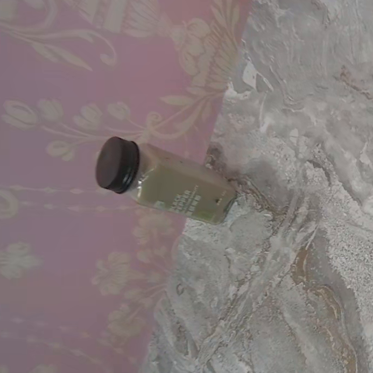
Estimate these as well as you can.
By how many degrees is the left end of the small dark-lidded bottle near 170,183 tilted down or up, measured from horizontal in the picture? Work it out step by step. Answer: Ends: left 97,158; right 232,205
Result: 19° up
